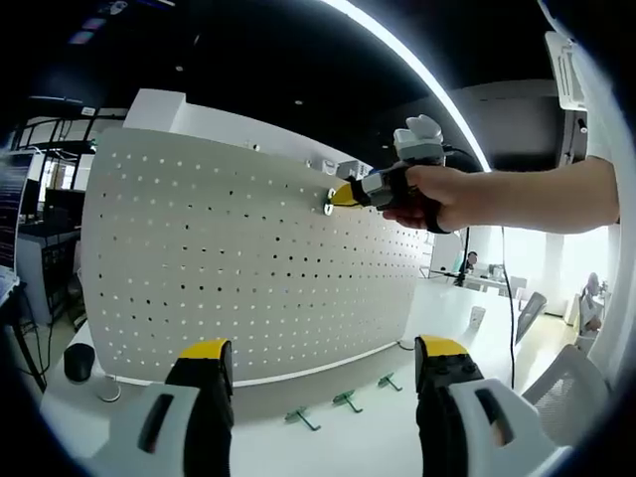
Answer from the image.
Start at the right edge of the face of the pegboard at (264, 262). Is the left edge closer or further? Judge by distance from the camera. closer
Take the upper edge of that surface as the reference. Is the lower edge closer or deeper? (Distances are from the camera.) deeper
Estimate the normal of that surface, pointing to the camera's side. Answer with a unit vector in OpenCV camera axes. [0.55, 0.10, -0.83]
